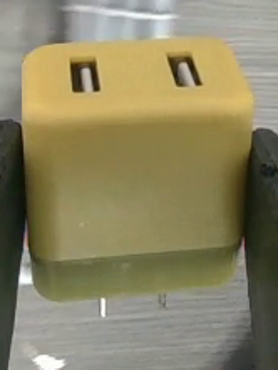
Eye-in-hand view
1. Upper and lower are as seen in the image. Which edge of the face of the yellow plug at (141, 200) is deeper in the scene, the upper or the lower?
The lower edge.
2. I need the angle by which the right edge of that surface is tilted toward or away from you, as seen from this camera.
6 deg away from me.
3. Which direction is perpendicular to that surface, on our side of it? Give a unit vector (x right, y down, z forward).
x=0.09, y=0.55, z=-0.83
